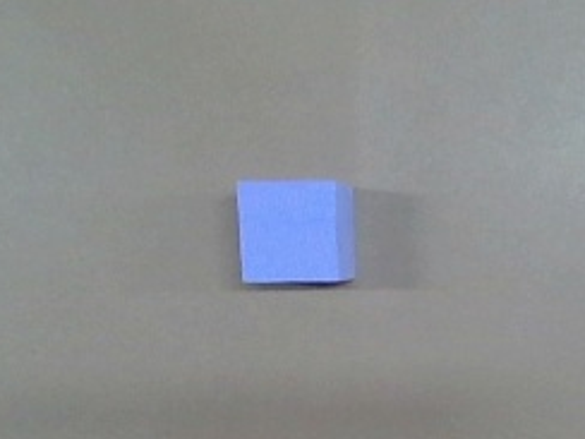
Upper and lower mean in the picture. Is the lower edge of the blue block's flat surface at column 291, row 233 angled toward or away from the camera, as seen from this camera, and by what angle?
away by 2 degrees
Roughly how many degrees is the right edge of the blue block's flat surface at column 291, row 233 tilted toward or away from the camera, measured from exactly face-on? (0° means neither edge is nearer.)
toward by 15 degrees
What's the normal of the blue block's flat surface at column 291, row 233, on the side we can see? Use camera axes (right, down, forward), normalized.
(-0.27, 0.02, -0.96)
